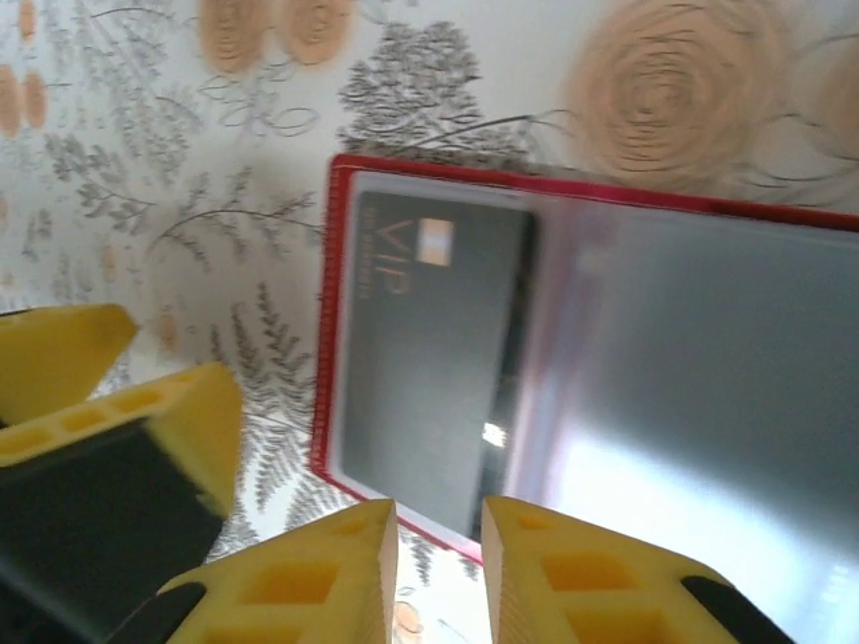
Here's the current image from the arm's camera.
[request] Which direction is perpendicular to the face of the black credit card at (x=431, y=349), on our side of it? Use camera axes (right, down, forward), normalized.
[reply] x=-0.58, y=0.15, z=-0.80
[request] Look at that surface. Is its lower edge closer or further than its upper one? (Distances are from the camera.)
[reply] Further.
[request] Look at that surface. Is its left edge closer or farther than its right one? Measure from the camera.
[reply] Farther.
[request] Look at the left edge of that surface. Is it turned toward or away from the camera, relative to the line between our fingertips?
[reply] Away.
